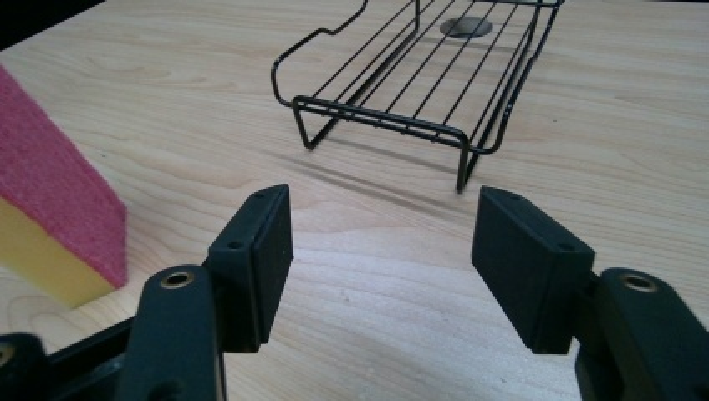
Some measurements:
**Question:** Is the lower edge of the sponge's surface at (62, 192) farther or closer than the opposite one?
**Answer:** Closer.

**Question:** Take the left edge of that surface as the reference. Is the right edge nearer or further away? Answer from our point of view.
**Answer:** Further away.

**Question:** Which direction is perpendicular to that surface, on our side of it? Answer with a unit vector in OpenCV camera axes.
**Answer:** [0.92, -0.36, 0.17]

